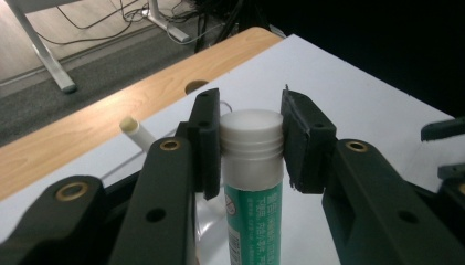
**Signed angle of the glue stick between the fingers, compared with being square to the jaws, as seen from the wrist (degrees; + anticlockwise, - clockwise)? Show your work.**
Ends: upper (250, 109); lower (255, 264)
Axis, lower to upper (right, down, forward): (-0.04, -0.99, -0.16)
Fingers: (0.01, -0.30, 0.95)
Result: 3

